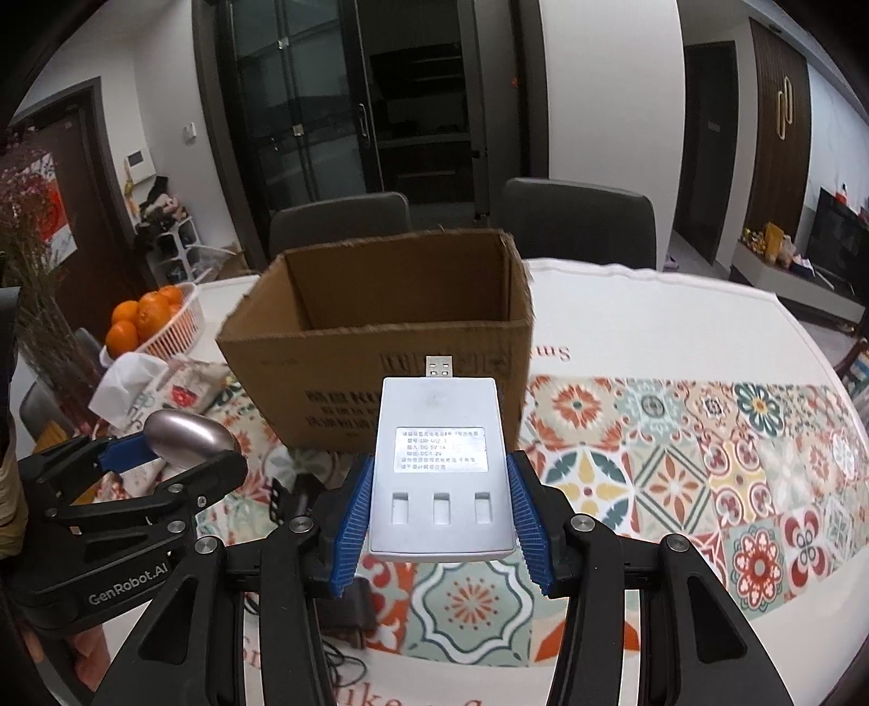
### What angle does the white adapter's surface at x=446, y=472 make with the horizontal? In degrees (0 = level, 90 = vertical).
11 degrees

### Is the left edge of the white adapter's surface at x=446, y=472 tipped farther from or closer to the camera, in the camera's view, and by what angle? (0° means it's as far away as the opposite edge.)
1 degree farther from the camera

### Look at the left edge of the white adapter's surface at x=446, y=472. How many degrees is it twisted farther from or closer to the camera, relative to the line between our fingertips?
2 degrees farther from the camera

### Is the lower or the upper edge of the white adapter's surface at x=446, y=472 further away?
the upper edge

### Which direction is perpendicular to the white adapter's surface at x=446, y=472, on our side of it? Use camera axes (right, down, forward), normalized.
[-0.04, -0.62, -0.78]

